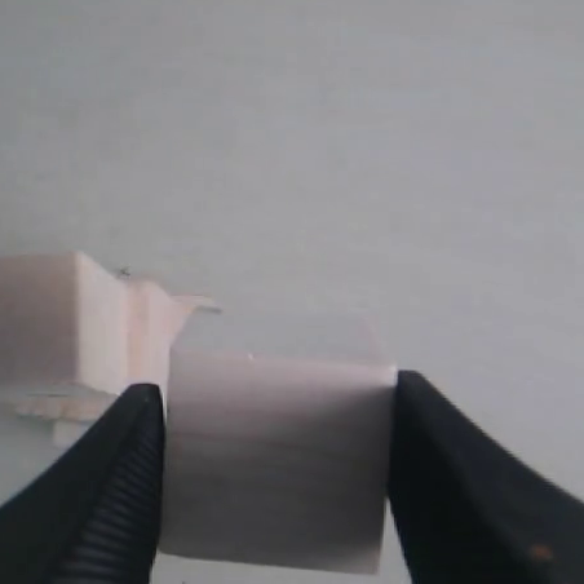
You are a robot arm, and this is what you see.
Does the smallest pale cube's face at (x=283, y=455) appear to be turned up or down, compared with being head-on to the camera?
Down
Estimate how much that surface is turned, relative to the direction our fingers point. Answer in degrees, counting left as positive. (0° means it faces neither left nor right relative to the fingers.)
3
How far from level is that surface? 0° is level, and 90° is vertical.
21 degrees
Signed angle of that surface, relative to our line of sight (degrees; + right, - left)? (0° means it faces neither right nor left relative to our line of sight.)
0
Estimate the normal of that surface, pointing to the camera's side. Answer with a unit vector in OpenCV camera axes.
[0.02, 0.08, -1.00]
